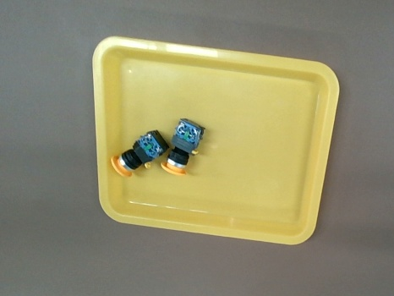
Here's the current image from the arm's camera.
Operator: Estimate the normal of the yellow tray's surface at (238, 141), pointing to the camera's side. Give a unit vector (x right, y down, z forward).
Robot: x=-0.26, y=0.15, z=-0.95
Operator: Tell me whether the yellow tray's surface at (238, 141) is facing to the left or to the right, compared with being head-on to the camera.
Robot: left
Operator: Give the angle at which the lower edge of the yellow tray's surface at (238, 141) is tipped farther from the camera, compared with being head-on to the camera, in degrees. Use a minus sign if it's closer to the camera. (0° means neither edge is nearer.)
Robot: 8
